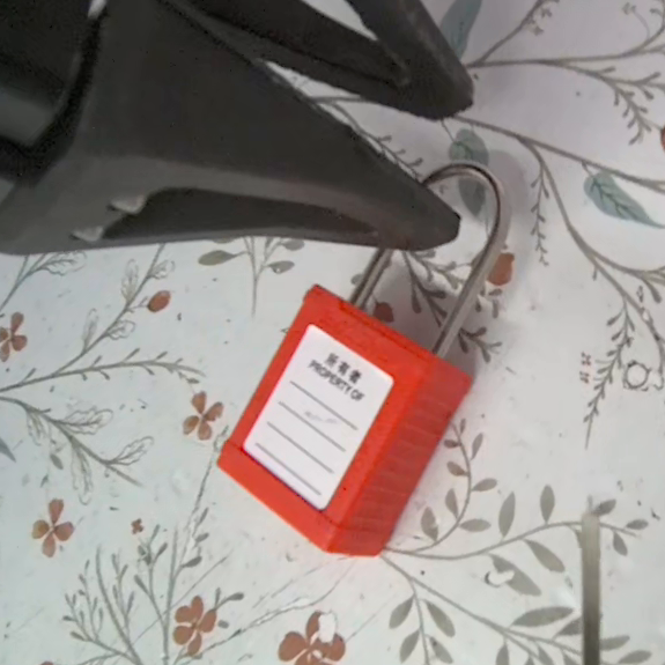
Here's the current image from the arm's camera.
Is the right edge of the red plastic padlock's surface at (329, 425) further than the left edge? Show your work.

Normal (right, down, forward): (-0.58, -0.28, -0.77)
Result: Nope

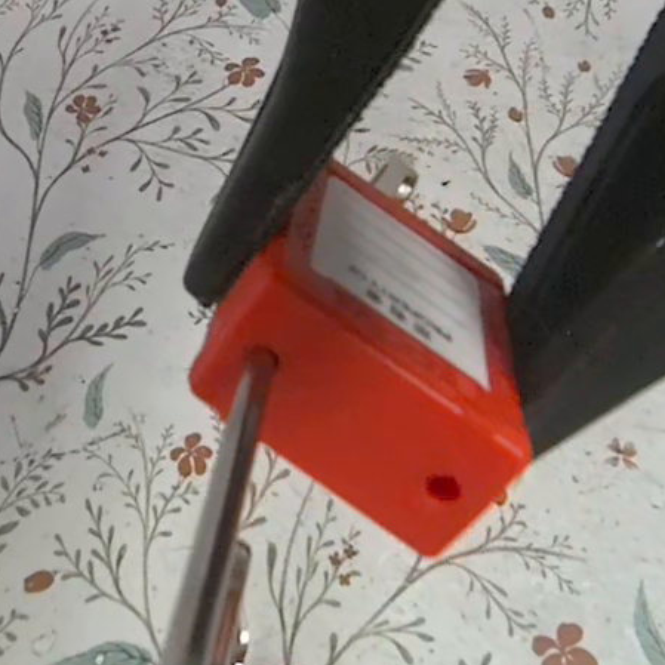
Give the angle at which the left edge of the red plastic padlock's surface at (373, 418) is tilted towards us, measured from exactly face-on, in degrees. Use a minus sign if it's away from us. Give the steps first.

Normal (right, down, forward): (-0.09, 0.50, -0.86)
Result: -4

